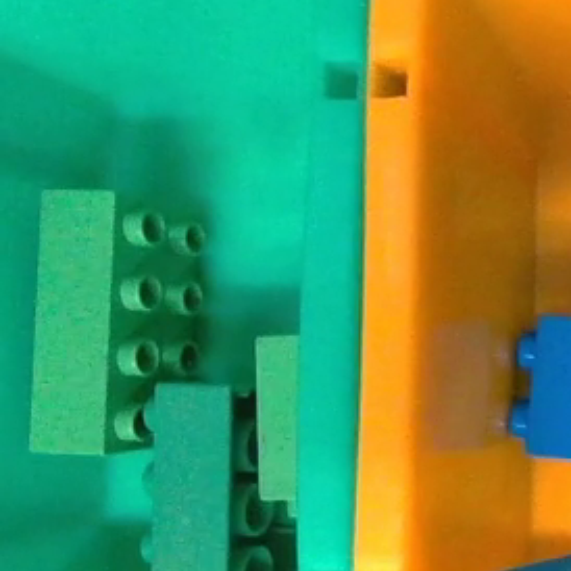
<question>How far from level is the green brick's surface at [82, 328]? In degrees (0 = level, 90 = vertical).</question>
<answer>3 degrees</answer>
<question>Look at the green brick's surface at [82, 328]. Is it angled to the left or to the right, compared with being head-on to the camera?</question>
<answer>Left</answer>
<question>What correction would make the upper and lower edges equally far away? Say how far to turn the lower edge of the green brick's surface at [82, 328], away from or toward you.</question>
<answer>Turn it 4 degrees away from me</answer>
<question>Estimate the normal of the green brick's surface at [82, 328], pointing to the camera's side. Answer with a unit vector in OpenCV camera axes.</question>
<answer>(-0.45, -0.11, -0.88)</answer>
